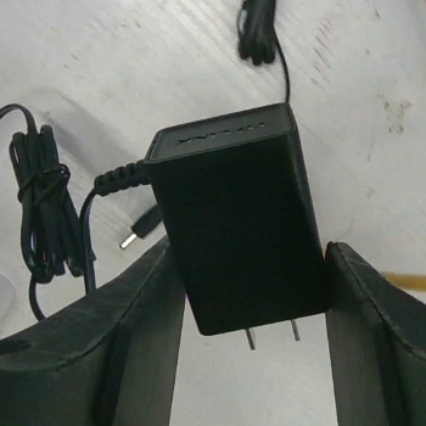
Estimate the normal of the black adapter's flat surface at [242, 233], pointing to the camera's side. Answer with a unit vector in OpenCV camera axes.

(-0.11, 0.38, -0.92)

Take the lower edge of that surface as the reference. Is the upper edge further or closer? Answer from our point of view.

closer

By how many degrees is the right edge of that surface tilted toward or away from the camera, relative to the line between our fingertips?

toward by 1 degree

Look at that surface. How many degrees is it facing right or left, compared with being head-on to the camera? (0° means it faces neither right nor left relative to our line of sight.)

left by 3 degrees

